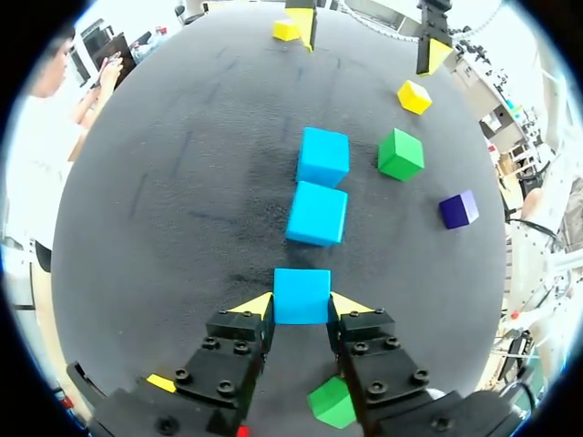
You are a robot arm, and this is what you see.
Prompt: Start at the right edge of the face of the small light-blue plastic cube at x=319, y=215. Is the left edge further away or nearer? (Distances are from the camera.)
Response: nearer

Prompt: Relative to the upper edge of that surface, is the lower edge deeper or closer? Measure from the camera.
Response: closer

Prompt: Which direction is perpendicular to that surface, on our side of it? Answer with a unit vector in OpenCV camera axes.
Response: [0.11, -0.23, -0.97]

